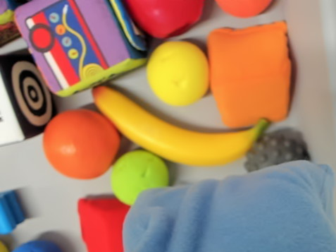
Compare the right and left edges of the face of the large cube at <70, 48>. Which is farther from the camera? The left edge
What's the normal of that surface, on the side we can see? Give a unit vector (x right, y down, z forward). [-0.14, 0.20, -0.97]
